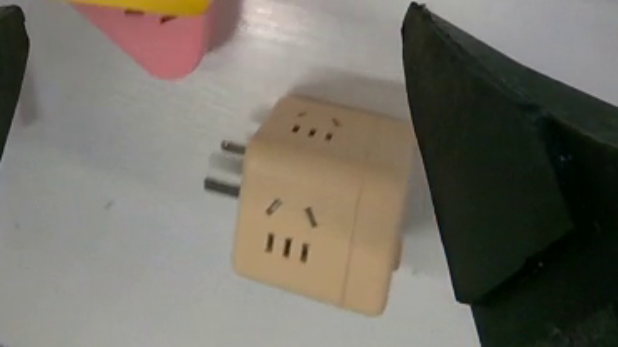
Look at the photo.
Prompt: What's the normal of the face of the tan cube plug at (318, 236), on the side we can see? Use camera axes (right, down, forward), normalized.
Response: (-0.22, 0.43, -0.87)

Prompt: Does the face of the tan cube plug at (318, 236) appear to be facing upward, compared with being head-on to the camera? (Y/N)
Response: N

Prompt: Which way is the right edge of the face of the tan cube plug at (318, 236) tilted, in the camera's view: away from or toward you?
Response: toward

